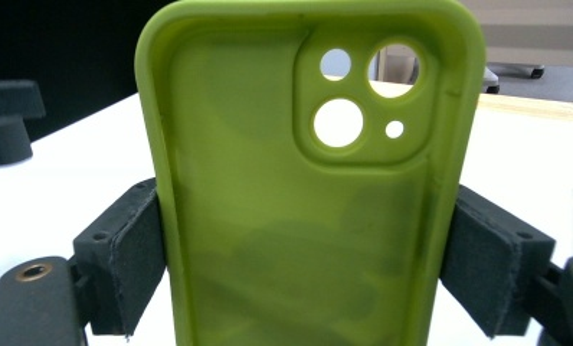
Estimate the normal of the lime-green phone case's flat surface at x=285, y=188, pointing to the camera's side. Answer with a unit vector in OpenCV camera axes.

[0.01, 0.29, -0.96]

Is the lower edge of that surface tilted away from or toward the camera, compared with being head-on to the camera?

away

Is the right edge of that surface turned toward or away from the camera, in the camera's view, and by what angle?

0°

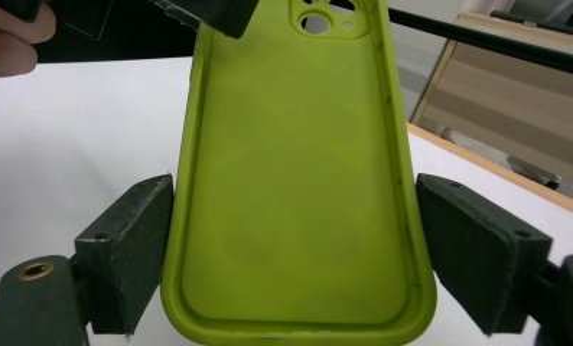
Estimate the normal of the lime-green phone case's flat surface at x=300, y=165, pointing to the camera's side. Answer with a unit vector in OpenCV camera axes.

[0.06, -0.40, -0.91]

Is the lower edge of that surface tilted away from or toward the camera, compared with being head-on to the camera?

toward

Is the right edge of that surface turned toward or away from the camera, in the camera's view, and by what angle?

6° away

